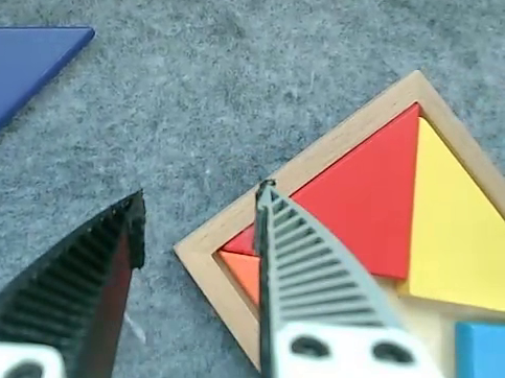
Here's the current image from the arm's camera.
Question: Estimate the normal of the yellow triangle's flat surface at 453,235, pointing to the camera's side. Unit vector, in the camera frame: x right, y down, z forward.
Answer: (0.24, -0.09, -0.97)

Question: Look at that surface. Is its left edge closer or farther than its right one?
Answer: Closer.

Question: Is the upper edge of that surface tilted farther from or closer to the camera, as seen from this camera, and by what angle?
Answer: 1° farther from the camera.

